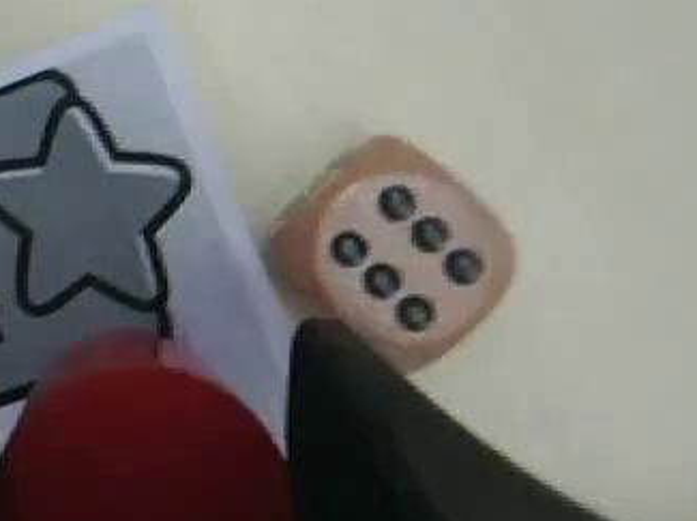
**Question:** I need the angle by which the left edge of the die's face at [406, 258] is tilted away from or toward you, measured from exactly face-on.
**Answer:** 11° toward me

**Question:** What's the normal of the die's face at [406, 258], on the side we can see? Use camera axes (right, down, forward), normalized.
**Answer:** [0.15, 0.01, -0.99]

